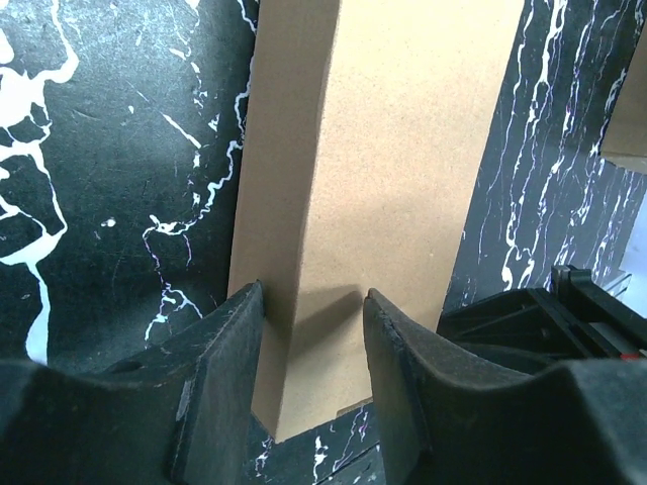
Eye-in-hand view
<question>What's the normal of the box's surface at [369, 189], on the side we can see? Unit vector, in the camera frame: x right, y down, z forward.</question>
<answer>(0.60, 0.30, -0.74)</answer>
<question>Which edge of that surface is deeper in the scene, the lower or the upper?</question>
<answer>lower</answer>
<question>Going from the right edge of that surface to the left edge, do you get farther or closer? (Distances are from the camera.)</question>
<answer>closer</answer>
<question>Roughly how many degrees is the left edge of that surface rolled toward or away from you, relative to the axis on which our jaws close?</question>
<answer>toward by 37 degrees</answer>
